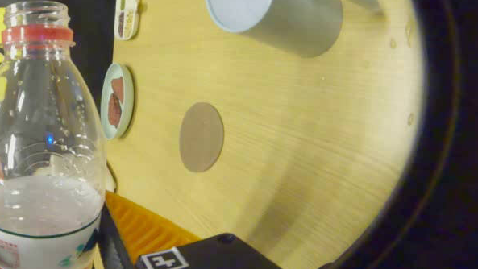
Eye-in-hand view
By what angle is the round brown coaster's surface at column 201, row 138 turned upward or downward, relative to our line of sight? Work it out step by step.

Normal (right, down, forward): (-0.74, -0.05, -0.67)
Result: 6 degrees up

